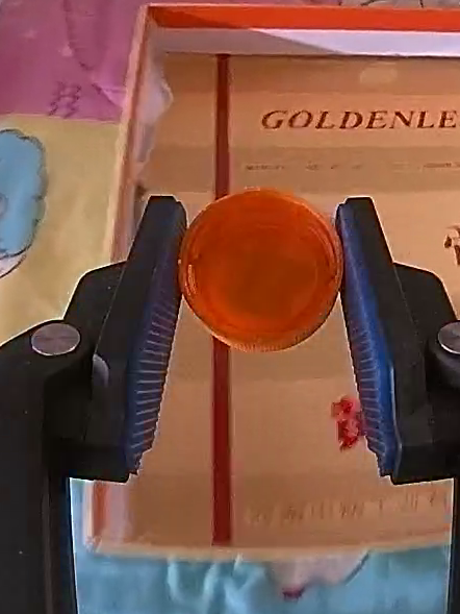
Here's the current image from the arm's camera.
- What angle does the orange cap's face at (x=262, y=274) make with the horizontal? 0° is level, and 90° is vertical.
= 26 degrees
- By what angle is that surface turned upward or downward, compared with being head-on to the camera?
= 0 degrees
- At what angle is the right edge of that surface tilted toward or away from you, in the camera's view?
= 4 degrees away from me
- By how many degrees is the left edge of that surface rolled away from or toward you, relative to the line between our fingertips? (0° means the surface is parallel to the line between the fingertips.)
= 3 degrees toward me
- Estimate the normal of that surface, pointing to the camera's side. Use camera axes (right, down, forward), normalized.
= [0.02, 0.05, -1.00]
